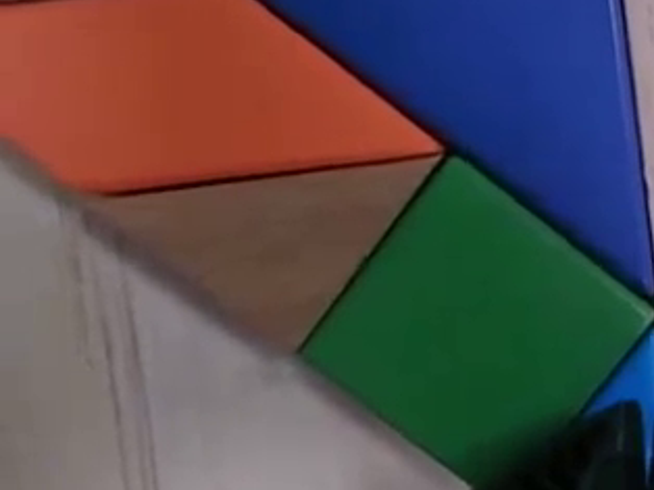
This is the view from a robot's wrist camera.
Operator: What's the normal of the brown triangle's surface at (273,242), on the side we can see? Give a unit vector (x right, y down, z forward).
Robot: (-0.31, 0.09, -0.95)
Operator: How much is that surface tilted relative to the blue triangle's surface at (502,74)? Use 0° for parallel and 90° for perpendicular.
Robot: 3°
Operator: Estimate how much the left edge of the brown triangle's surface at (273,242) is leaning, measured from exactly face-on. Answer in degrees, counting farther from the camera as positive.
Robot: 21
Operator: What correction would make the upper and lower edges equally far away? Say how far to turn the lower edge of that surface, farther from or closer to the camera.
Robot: turn it closer to the camera by 6°
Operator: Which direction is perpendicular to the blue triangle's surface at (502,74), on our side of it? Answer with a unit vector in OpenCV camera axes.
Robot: (-0.28, 0.04, -0.96)
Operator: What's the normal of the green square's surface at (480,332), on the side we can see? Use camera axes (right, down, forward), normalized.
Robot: (-0.30, 0.08, -0.95)
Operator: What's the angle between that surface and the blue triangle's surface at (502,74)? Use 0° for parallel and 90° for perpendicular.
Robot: 3°
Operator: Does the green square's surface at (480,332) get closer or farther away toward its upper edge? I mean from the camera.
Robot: closer
